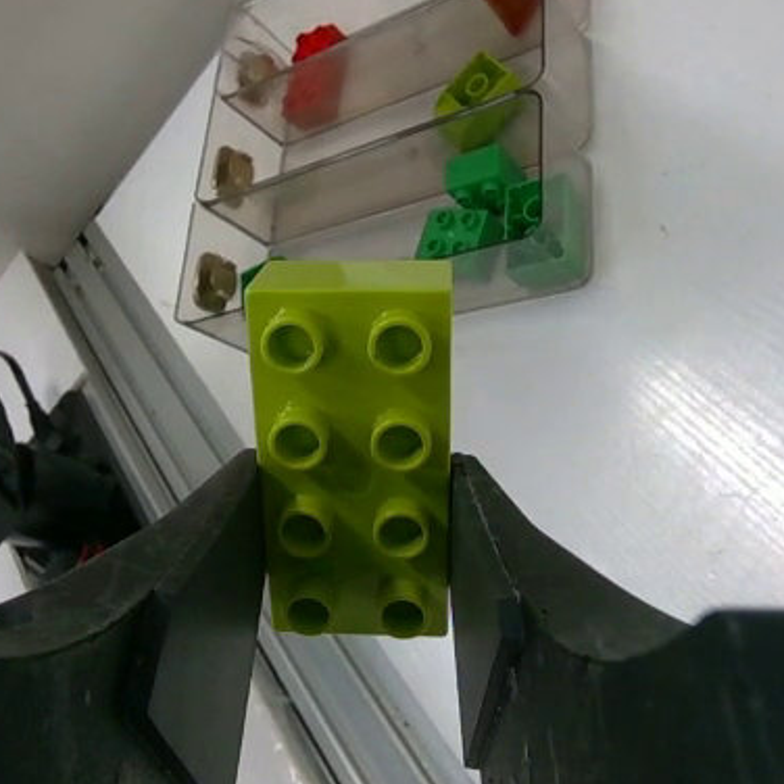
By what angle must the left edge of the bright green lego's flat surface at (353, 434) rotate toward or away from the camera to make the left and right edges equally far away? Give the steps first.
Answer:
Normal (right, down, forward): (-0.07, 0.35, -0.94)
Result: Turn it 7° toward the camera.
